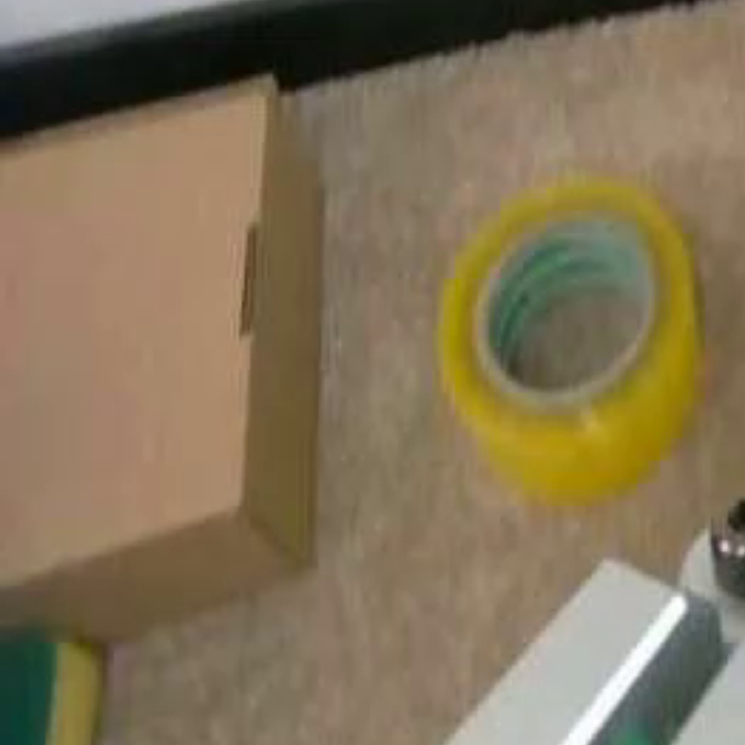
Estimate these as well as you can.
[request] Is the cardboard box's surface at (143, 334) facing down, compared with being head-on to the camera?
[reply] no
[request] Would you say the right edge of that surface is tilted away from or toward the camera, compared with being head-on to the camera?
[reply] toward
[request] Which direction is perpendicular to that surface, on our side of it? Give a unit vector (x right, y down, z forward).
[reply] (-0.35, -0.50, -0.79)
